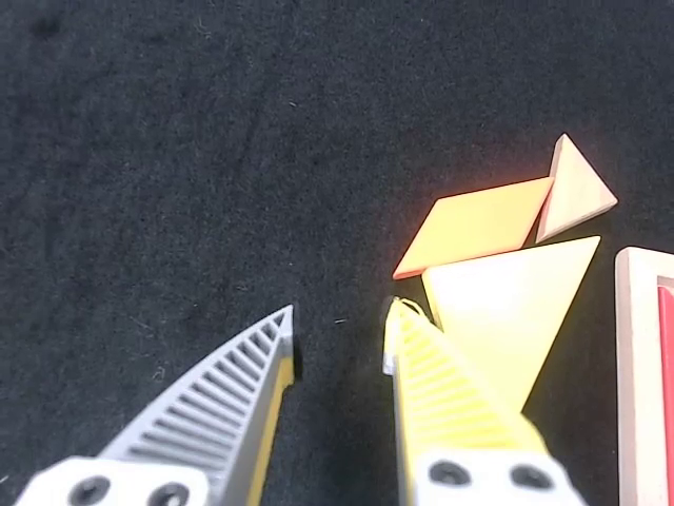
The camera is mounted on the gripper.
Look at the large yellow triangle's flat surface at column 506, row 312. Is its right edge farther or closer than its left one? Farther.
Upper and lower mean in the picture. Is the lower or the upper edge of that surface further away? Upper.
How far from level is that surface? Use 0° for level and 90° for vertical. 1 degree.
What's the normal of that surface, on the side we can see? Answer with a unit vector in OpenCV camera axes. (0.08, -0.35, -0.93)
